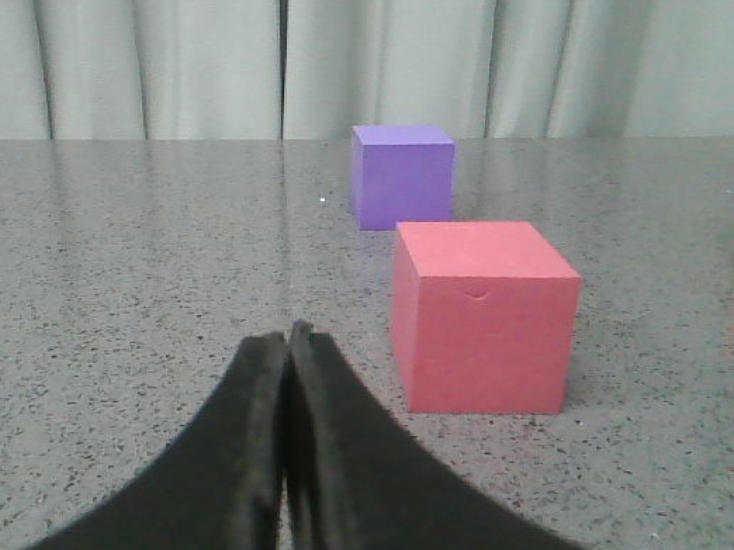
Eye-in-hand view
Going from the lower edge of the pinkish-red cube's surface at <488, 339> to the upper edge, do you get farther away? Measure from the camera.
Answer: no
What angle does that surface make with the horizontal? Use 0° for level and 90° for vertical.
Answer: 90 degrees
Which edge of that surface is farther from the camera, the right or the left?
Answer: right
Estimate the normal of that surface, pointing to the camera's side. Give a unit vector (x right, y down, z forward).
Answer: [0.07, 0.43, -0.90]
